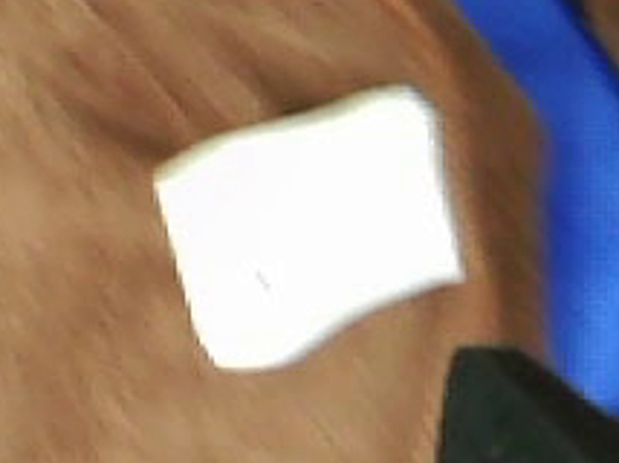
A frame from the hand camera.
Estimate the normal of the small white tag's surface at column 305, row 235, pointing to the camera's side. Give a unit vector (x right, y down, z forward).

[0.38, 0.37, -0.85]

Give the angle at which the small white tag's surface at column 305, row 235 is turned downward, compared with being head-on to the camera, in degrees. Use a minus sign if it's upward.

24

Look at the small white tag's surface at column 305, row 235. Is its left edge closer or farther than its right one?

Closer.

